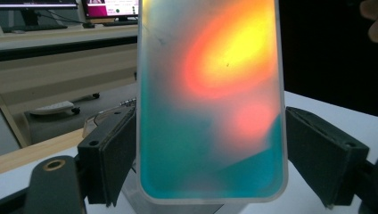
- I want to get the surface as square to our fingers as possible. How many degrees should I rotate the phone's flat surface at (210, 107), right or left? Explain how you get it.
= Normal (right, down, forward): [0.00, -0.08, -1.00]
Fingers: [0.00, -0.32, 0.95]
Result: 0°
